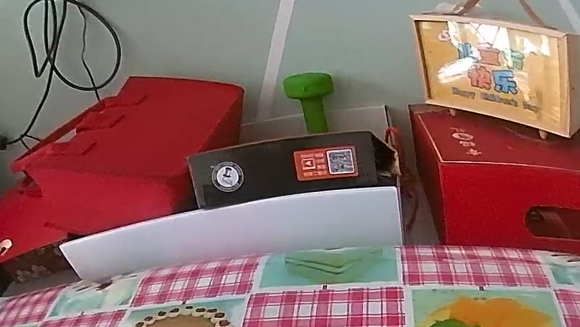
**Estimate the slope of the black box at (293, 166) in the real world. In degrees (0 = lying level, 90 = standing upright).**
3°

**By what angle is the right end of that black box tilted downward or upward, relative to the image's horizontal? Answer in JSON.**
{"direction": "up", "degrees": 8}

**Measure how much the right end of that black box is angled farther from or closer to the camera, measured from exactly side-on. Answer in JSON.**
{"direction": "closer", "degrees": 5}

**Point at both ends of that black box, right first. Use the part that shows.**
(395, 156) and (193, 185)

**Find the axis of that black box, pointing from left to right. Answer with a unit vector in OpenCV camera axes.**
[0.98, -0.18, -0.09]

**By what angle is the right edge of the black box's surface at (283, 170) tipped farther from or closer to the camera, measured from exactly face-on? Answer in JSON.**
{"direction": "closer", "degrees": 6}

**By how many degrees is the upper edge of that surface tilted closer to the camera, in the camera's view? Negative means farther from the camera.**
4

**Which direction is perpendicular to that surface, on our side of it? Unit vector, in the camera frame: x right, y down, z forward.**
[-0.09, 0.05, -0.99]

